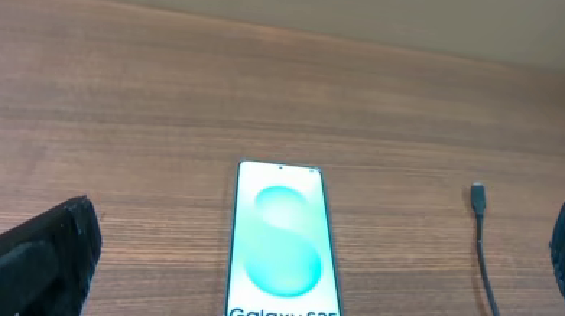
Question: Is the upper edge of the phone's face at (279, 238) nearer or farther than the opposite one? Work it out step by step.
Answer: Normal (right, down, forward): x=0.20, y=-0.76, z=-0.62
Result: farther

